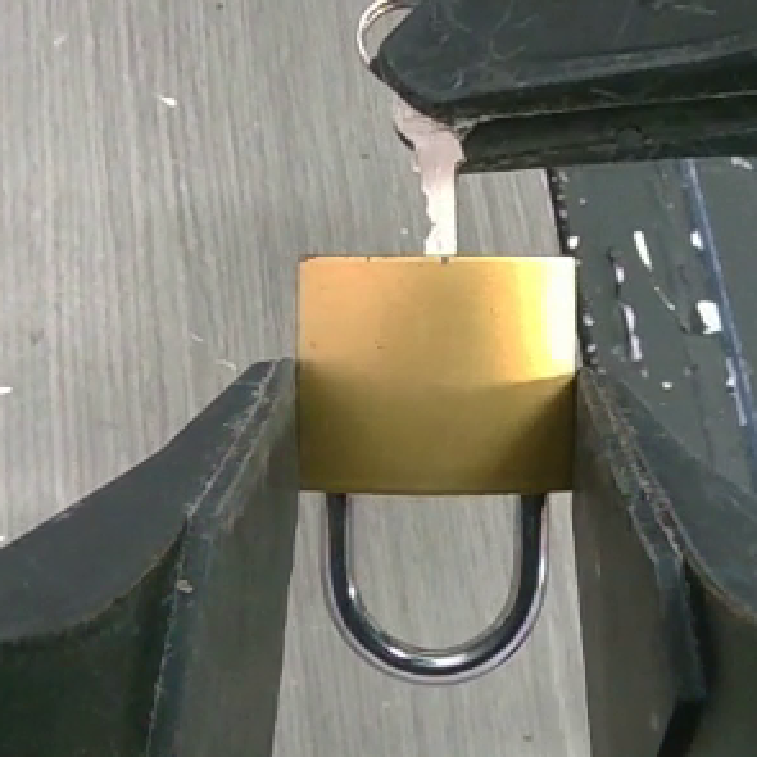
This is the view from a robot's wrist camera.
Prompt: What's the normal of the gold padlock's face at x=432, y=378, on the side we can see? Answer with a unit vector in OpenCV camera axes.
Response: (-0.05, 0.16, -0.99)

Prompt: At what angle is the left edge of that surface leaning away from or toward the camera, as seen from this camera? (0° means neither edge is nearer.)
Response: 0°

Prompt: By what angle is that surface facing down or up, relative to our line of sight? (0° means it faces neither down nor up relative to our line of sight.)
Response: 9° down

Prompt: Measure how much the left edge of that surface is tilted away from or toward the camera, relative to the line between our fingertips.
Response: 0°

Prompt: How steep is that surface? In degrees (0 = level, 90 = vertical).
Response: 40°

